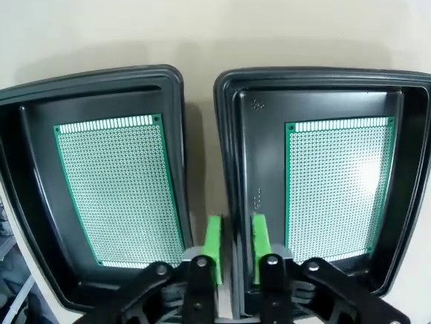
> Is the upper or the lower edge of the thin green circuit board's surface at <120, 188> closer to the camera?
upper
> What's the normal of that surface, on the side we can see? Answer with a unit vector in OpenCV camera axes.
(-0.04, 0.38, -0.92)
